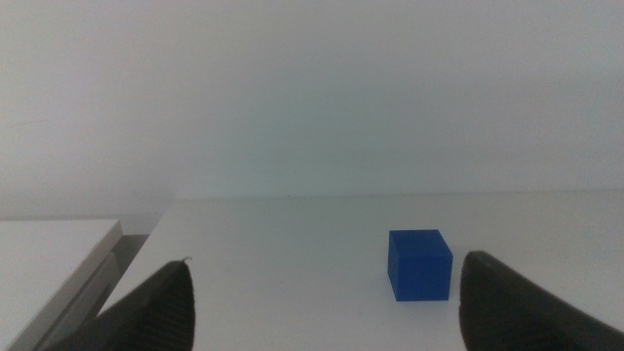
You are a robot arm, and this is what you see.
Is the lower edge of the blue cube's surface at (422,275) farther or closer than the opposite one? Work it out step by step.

Normal (right, down, forward): (0.02, 0.37, -0.93)
Result: farther

